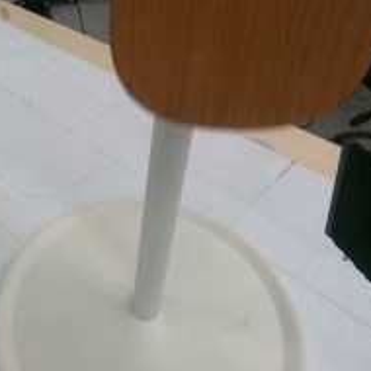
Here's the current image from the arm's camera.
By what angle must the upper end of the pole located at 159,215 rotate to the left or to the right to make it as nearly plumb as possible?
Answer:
turn it 2 degrees left
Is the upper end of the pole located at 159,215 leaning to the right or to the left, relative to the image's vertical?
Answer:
right
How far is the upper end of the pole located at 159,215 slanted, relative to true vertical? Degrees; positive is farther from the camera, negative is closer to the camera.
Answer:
1
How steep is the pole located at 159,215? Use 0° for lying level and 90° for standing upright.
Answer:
88 degrees
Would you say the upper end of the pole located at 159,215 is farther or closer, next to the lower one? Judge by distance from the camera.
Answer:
closer
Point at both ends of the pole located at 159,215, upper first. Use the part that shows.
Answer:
174,118 and 144,319
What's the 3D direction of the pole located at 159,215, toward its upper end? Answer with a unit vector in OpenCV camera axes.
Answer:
[0.15, -0.75, -0.65]
